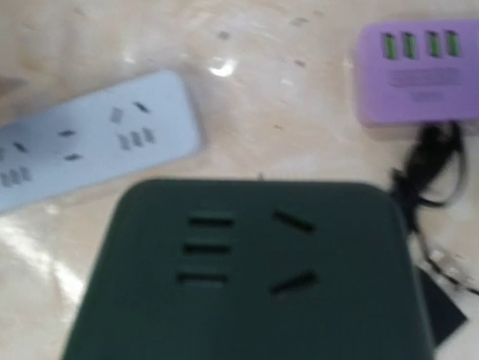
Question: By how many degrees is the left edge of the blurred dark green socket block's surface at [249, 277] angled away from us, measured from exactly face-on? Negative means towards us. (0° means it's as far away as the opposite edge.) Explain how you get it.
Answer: Normal (right, down, forward): x=-0.02, y=-0.80, z=-0.60
Result: 0

